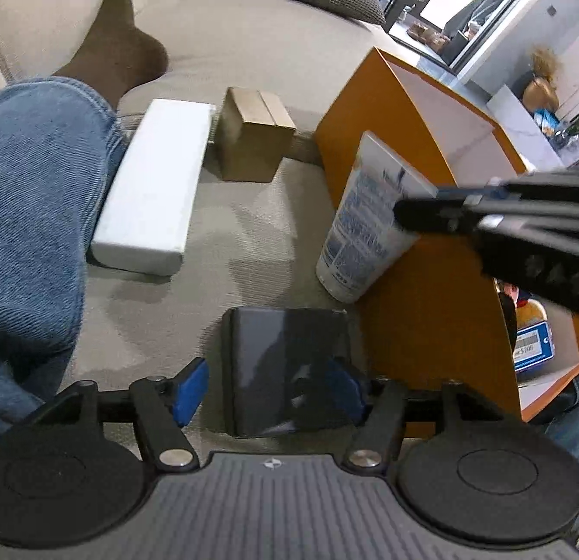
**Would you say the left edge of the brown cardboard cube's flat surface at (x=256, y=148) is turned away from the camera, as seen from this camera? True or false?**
false

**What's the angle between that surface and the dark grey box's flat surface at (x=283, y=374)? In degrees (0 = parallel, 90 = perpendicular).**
76 degrees

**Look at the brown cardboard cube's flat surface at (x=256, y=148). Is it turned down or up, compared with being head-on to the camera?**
down

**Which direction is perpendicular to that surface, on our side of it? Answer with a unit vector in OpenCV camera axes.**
(0.27, 0.85, -0.45)

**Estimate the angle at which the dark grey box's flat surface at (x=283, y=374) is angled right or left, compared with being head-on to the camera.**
21 degrees right

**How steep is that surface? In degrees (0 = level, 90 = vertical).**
5 degrees

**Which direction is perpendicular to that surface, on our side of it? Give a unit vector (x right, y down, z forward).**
(0.38, -0.30, -0.88)

